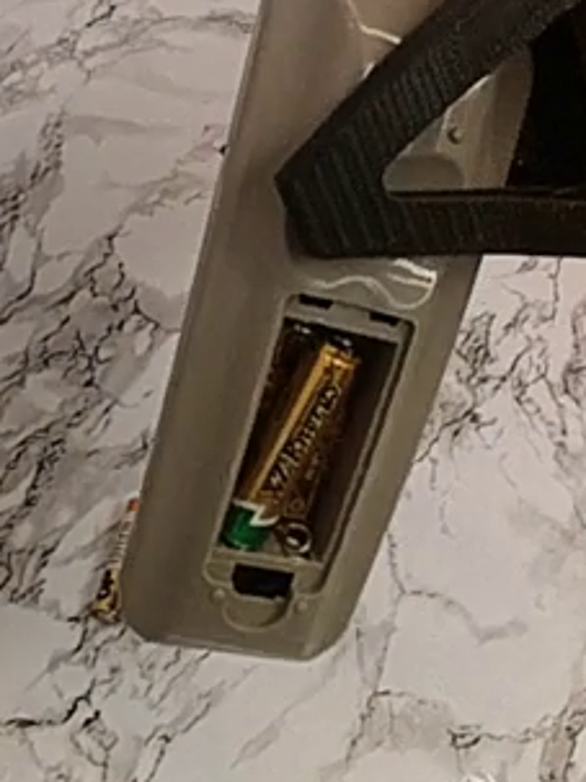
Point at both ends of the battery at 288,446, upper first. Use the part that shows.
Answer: 340,342 and 233,548
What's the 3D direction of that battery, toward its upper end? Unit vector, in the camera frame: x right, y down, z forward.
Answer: x=0.44, y=-0.87, z=-0.24
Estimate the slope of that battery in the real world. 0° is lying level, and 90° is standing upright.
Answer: 53 degrees
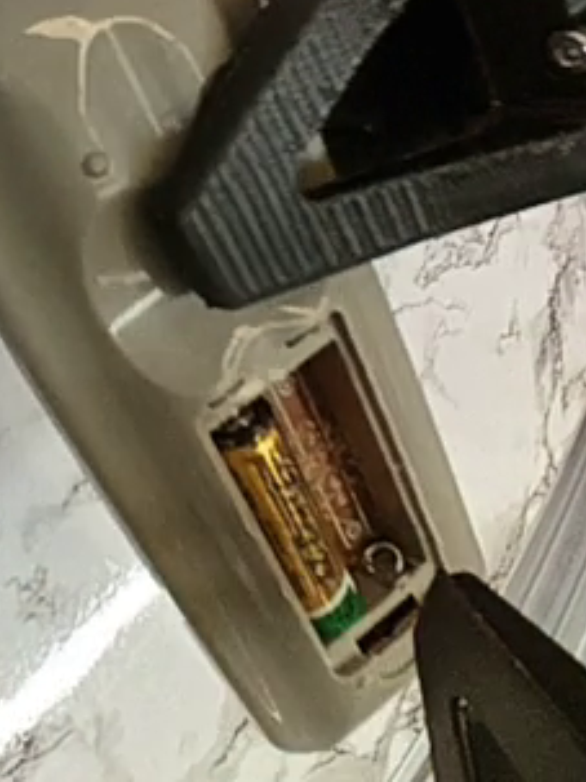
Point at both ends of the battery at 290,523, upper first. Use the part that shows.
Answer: 235,412 and 346,634
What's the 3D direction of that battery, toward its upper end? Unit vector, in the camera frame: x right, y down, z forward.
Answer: x=-0.36, y=-0.77, z=-0.52
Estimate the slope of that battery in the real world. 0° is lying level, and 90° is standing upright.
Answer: 17 degrees
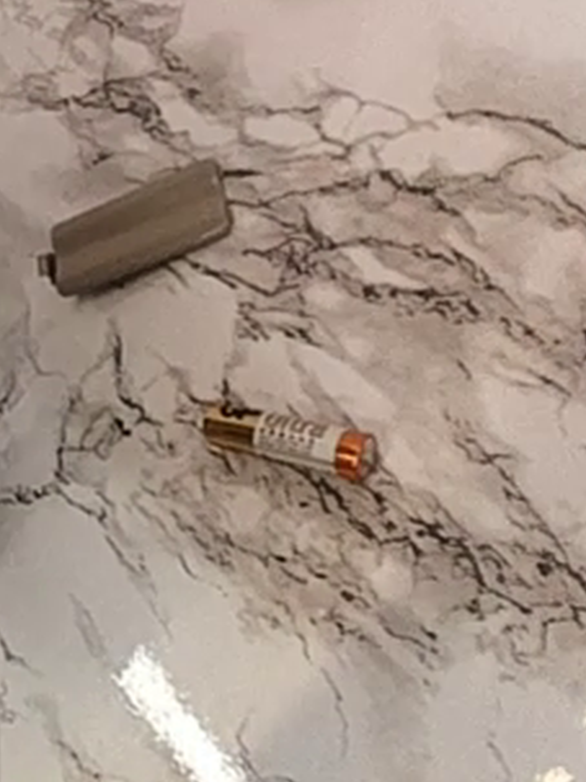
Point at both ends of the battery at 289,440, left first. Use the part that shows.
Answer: 200,423 and 377,457
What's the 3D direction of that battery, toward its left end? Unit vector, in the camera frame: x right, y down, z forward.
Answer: x=-0.85, y=-0.12, z=0.52
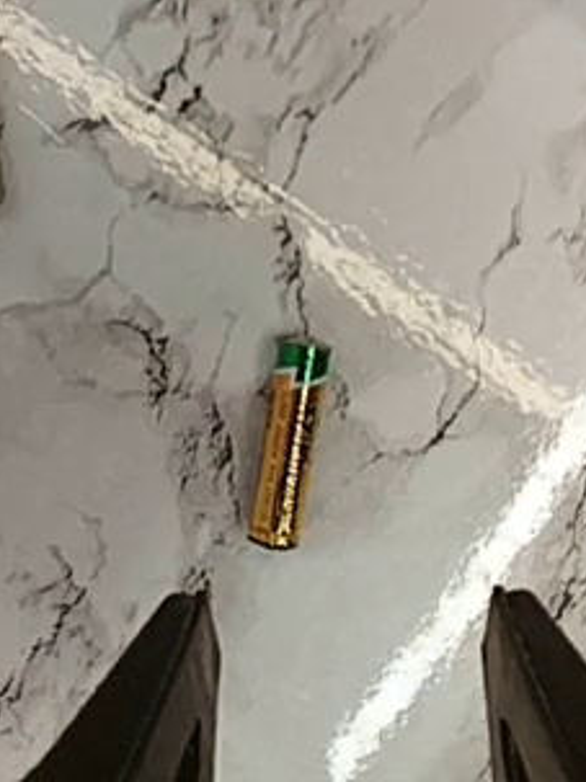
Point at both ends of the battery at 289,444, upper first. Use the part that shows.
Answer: 306,339 and 273,548
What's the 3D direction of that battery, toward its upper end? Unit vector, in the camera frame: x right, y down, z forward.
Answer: x=0.15, y=-0.97, z=-0.18
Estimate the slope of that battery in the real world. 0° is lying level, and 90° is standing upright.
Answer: 2 degrees
